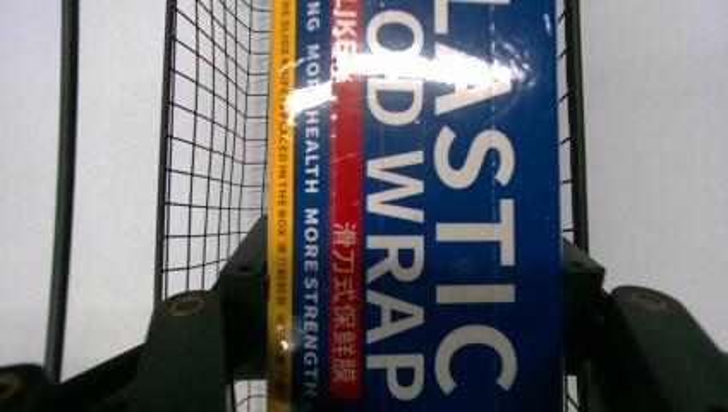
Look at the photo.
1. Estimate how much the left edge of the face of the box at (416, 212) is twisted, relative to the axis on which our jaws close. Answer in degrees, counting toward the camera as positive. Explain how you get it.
Normal (right, down, forward): x=0.01, y=0.00, z=-1.00
Line between the fingertips: x=1.00, y=0.01, z=0.01
Result: 0
